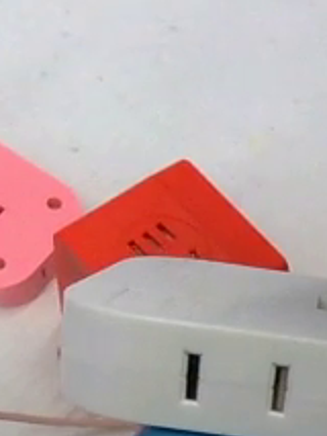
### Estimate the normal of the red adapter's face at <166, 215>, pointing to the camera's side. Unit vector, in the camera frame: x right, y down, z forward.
x=0.08, y=-0.61, z=-0.79

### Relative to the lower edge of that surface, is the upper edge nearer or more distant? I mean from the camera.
more distant

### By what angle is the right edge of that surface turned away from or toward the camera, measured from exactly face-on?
away by 6 degrees

